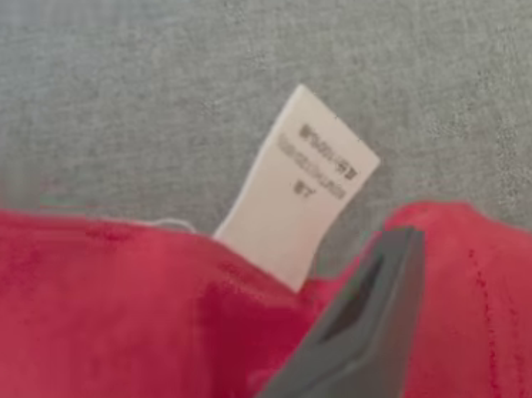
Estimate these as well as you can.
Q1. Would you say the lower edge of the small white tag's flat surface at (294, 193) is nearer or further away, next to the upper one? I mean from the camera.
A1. Nearer.

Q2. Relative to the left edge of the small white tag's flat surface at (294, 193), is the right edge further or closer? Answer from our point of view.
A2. Closer.

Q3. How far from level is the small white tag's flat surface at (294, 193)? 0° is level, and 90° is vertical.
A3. 5 degrees.

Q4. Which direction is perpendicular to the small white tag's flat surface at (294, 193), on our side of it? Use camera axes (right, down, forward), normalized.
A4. (-0.26, -0.40, -0.88)

